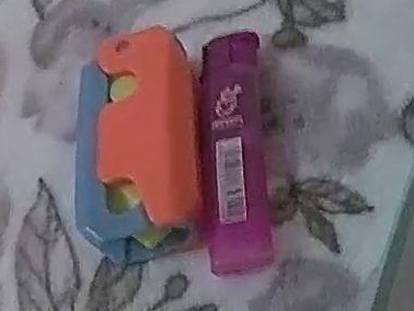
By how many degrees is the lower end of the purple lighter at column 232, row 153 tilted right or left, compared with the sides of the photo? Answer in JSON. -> {"direction": "right", "degrees": 2}
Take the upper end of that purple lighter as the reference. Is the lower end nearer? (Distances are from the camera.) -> Yes
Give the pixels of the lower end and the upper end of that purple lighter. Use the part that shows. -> column 241, row 273 and column 232, row 32
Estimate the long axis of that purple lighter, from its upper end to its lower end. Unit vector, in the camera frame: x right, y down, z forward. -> [0.03, 0.86, -0.50]
